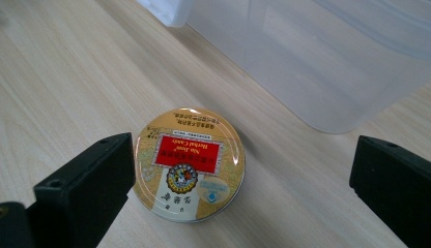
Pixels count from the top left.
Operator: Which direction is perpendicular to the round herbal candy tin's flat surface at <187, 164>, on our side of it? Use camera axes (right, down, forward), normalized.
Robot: [-0.04, -0.38, -0.92]
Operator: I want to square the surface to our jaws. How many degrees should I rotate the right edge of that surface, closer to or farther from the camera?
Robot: Turn it 2 deg farther from the camera.
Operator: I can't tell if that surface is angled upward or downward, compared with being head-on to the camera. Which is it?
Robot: Upward.
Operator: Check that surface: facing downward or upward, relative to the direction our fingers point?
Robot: Upward.
